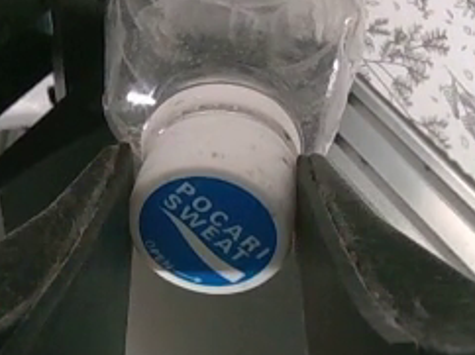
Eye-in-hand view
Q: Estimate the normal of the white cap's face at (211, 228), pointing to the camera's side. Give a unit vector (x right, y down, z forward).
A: [-0.07, 0.47, -0.88]
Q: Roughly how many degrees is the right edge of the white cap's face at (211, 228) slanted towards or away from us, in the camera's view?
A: 7 deg towards
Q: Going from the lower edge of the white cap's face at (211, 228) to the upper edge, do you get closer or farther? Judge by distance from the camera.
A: Closer
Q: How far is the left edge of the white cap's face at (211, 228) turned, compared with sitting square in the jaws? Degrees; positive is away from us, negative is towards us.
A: 5
